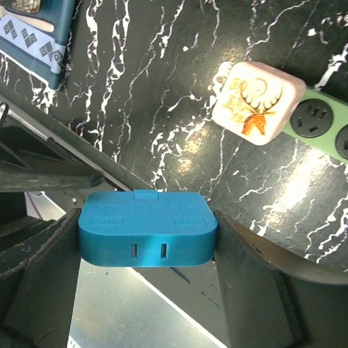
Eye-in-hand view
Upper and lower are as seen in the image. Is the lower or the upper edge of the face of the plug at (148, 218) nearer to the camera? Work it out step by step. Normal (right, down, forward): x=0.08, y=-0.91, z=-0.41
Result: lower
